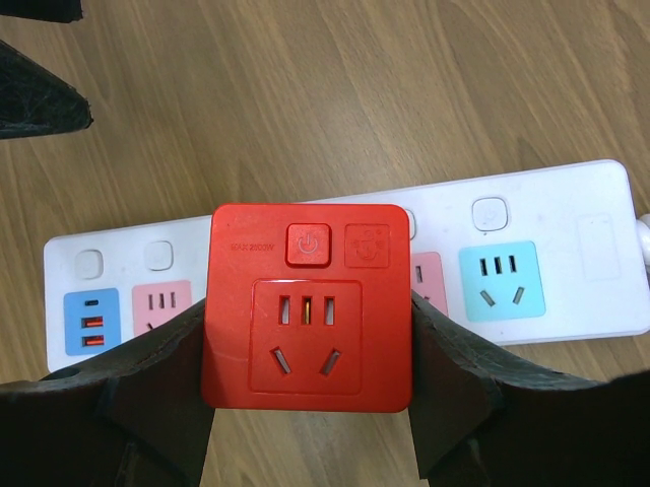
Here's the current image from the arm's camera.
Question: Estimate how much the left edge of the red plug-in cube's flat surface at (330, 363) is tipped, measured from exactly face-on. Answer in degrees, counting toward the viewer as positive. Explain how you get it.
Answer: Normal (right, down, forward): [-0.04, -0.21, -0.98]
Result: -2

